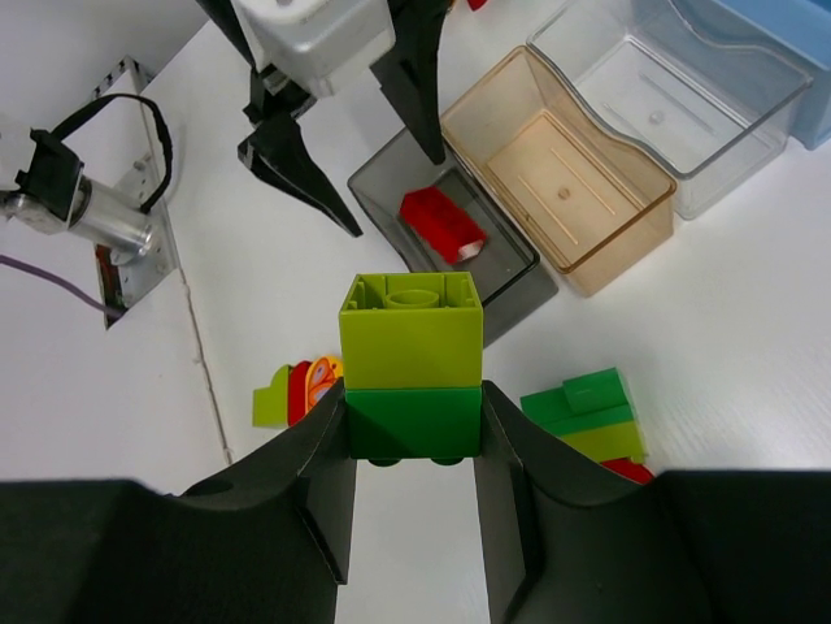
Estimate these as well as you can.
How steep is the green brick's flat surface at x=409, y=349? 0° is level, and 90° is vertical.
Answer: 44 deg
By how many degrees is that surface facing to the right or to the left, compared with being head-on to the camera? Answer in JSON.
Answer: {"direction": "left", "degrees": 2}
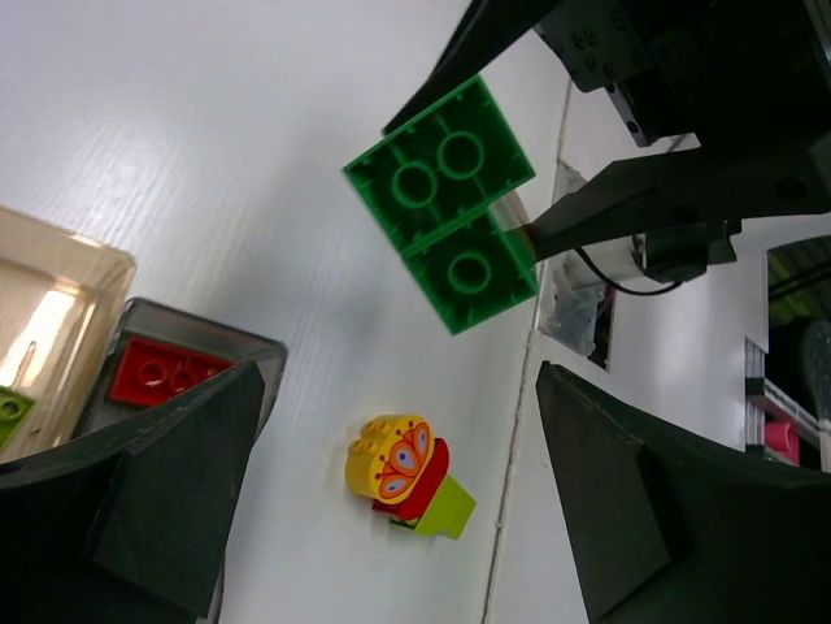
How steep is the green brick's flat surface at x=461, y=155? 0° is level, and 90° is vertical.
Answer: 60 deg
